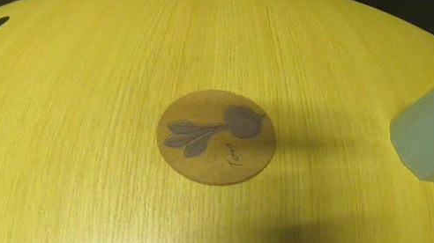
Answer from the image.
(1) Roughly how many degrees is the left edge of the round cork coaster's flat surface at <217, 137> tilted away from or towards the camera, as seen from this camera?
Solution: 9 degrees towards the camera
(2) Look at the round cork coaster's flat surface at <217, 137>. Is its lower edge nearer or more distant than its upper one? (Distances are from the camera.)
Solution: nearer
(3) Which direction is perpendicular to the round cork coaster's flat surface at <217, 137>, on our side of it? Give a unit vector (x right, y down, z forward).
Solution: (0.13, -0.57, -0.81)
